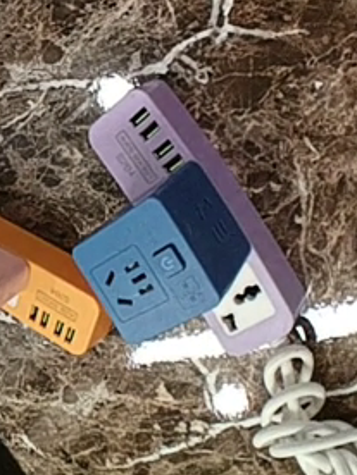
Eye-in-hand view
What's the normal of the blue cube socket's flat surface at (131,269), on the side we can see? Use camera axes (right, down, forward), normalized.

x=-0.36, y=0.34, z=-0.87

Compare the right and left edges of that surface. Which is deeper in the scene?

Left.

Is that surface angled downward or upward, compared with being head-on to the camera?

Down.

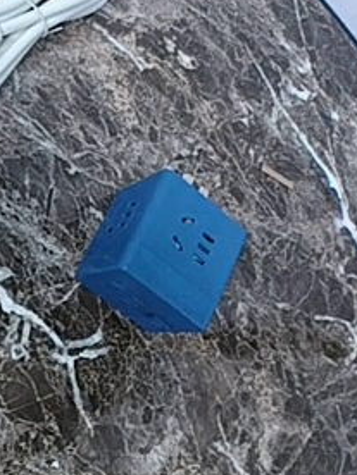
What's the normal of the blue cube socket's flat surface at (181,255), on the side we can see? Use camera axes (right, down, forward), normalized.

x=0.55, y=-0.15, z=-0.82

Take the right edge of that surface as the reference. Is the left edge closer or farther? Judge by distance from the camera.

Closer.

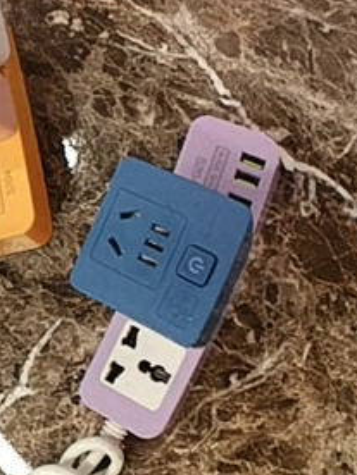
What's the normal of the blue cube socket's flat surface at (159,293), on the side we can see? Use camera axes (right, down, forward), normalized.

x=-0.12, y=-0.18, z=-0.98

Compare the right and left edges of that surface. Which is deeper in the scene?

Left.

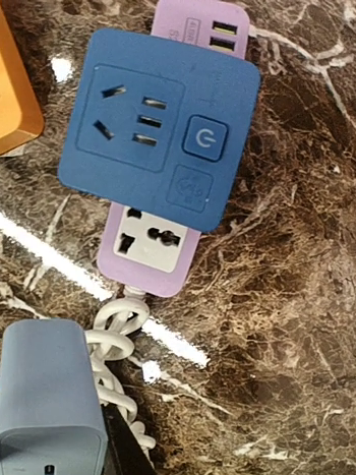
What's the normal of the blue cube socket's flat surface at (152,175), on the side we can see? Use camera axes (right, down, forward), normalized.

x=-0.05, y=0.19, z=-0.98

